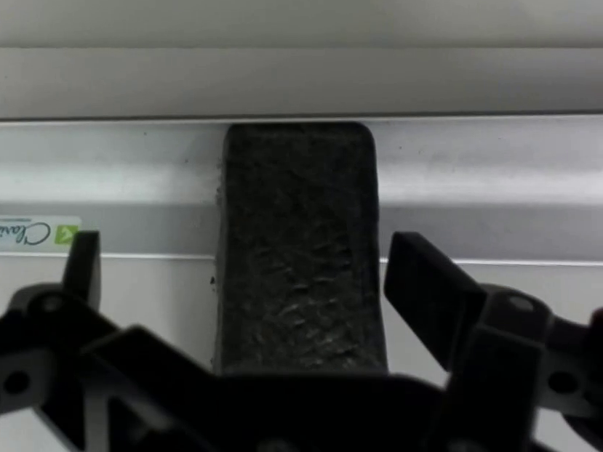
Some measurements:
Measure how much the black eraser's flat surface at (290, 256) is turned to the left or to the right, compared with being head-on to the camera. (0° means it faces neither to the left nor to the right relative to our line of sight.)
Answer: 9° right.
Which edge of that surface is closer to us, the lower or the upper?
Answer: Lower.
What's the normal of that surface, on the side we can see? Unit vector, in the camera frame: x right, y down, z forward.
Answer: (0.17, -0.31, -0.94)
